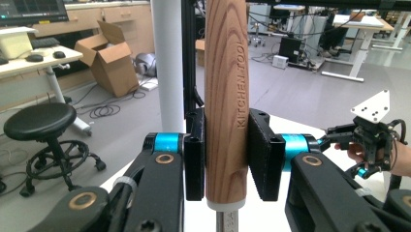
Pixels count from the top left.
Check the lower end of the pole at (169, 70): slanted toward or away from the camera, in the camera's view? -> away
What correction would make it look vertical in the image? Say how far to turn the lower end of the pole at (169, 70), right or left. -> turn it left by 3 degrees
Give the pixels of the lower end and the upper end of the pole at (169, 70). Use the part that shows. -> (172, 132) and (166, 0)
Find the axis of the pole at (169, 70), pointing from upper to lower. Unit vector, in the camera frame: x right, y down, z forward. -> [-0.04, 0.86, 0.51]
